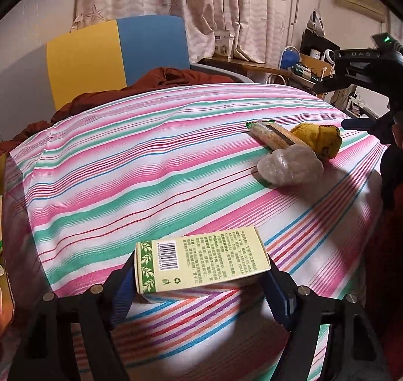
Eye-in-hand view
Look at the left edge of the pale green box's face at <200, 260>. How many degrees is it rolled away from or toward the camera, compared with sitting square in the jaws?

4 degrees toward the camera.

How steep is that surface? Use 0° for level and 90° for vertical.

4 degrees.

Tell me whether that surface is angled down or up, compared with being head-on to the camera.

Up.

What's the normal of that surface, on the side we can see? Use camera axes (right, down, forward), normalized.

x=0.09, y=-0.65, z=-0.76

